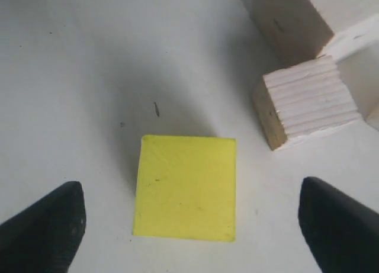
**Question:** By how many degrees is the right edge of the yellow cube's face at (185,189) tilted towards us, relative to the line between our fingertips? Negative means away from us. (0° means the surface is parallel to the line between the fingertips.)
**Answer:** 5

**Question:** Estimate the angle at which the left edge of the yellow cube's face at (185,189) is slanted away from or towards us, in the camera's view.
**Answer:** 4 degrees away from us

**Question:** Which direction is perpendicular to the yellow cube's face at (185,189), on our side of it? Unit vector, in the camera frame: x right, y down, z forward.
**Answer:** x=-0.06, y=-0.23, z=-0.97

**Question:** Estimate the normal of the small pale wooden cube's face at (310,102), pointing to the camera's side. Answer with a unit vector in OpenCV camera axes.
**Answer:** x=-0.11, y=-0.21, z=-0.97

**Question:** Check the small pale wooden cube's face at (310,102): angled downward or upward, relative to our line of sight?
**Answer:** upward

